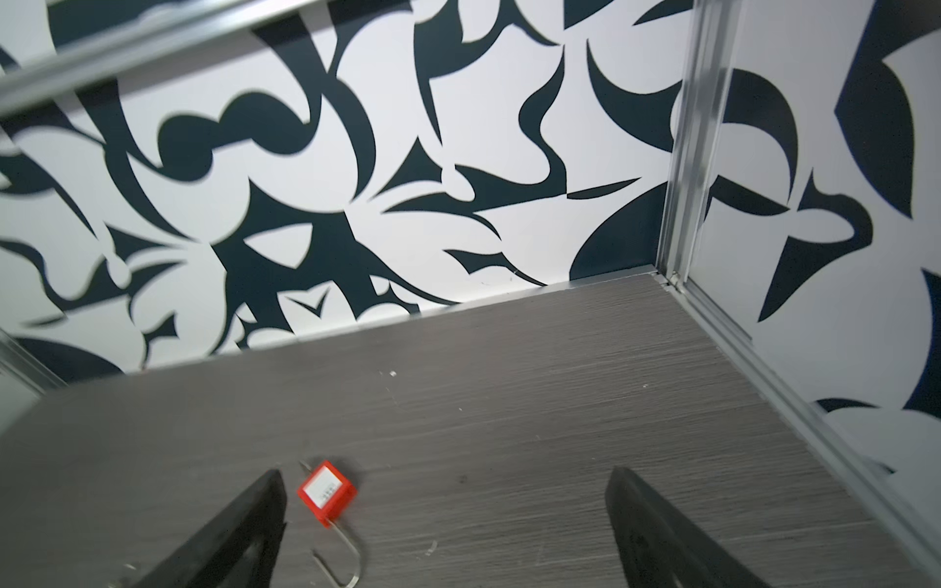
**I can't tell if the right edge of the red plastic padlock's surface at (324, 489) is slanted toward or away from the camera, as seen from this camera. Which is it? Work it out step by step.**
Normal (right, down, forward): [-0.19, -0.78, -0.59]
Result: Toward

